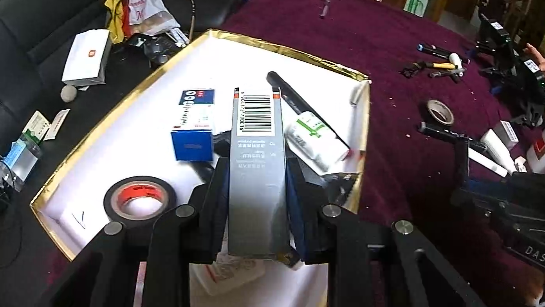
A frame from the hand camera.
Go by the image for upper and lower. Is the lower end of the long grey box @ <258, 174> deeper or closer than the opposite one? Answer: Closer
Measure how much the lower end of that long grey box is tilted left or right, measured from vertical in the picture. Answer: 0 degrees
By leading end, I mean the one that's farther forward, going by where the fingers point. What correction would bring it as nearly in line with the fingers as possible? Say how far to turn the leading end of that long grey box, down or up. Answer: Turn it 38 degrees down
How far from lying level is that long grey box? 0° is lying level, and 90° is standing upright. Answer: 10 degrees
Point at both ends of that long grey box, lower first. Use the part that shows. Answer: <257, 261> and <258, 86>
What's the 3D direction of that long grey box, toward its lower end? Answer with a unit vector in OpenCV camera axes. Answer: (0.02, 0.91, -0.41)
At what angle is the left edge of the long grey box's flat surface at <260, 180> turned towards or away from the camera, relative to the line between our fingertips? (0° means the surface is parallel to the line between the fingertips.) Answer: 0 degrees
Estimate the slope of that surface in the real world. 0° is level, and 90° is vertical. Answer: 11 degrees
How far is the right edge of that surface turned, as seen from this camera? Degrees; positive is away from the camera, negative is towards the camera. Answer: 1
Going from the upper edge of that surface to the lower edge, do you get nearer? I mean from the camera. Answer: Yep
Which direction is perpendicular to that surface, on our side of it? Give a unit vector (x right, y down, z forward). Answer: (0.06, -0.41, -0.91)
